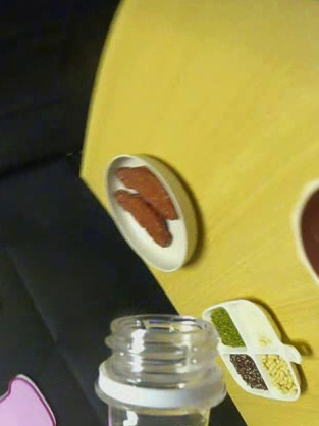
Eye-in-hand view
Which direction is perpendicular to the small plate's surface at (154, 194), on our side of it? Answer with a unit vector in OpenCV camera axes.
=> [-0.84, 0.29, -0.46]
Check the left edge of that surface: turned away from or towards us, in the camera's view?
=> Away.
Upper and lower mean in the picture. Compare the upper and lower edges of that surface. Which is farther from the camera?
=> Lower.
